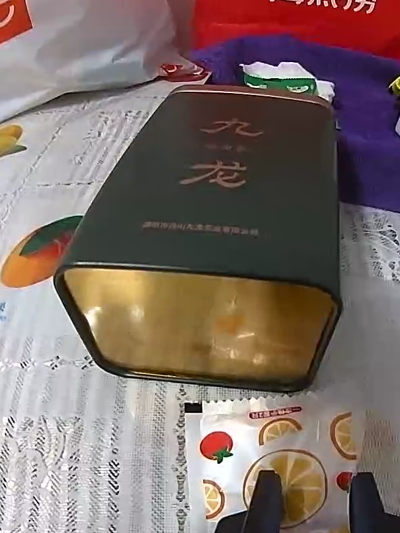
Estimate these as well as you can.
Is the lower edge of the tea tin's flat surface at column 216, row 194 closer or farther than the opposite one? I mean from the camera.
closer

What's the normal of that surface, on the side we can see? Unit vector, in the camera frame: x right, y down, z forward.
x=-0.06, y=-0.66, z=-0.75

